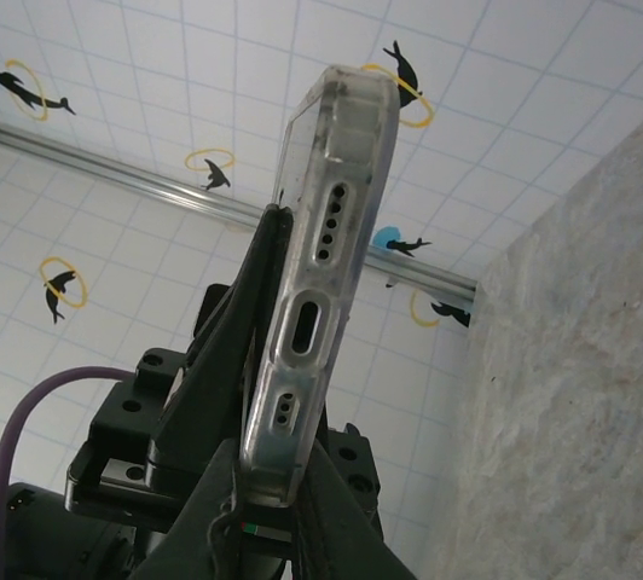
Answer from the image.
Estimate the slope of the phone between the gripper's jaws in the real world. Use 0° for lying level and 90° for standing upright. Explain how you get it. Ends: upper [368, 70]; lower [264, 504]
Axis, lower to upper (right, down, forward): (0.23, -0.94, -0.27)
Up: (-0.94, -0.33, -0.02)
Result: 6°
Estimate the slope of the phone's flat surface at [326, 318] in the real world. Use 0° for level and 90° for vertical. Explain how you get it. Normal (right, down, forward): (0.06, 0.29, -0.95)
Up: (-0.94, -0.33, -0.02)
Result: 82°
